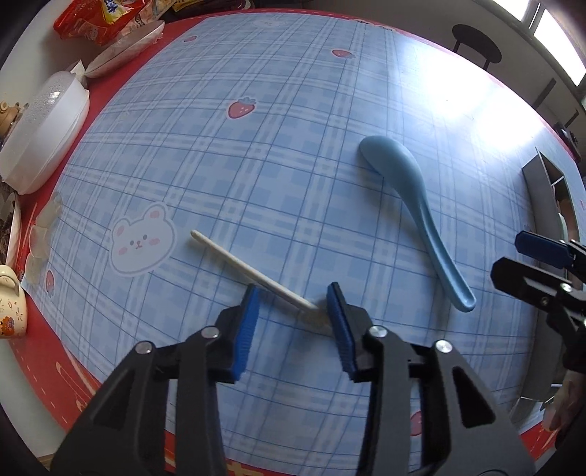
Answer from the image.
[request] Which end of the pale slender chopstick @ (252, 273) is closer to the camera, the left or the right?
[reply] the right end
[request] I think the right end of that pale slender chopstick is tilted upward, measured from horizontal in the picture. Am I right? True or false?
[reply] false
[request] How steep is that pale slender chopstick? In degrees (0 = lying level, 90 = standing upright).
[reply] 0 degrees
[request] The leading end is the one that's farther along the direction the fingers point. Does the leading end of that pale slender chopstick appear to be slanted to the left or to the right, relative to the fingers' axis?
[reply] left
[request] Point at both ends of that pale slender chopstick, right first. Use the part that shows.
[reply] (316, 312) and (191, 230)
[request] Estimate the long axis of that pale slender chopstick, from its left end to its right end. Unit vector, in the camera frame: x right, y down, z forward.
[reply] [0.85, 0.50, -0.15]
